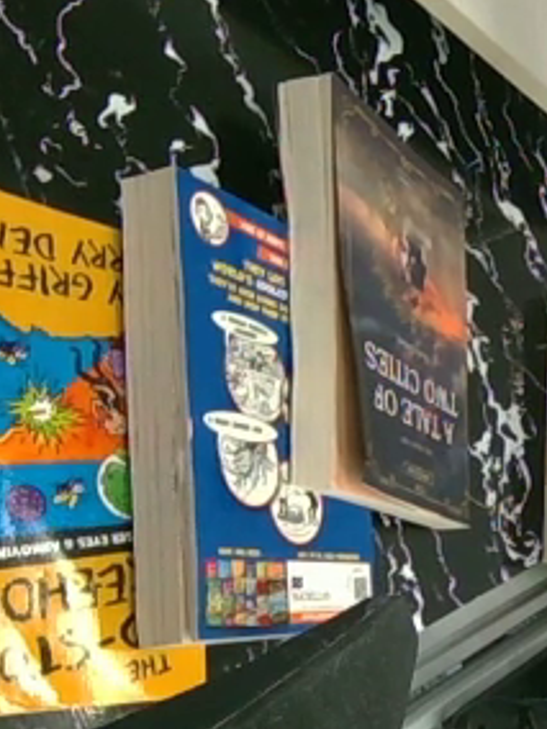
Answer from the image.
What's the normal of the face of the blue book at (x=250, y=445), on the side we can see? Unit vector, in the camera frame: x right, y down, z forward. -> x=0.80, y=-0.18, z=-0.58
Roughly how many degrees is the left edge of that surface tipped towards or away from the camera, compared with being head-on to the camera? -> 52° towards the camera.
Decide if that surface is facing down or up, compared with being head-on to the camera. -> Up.
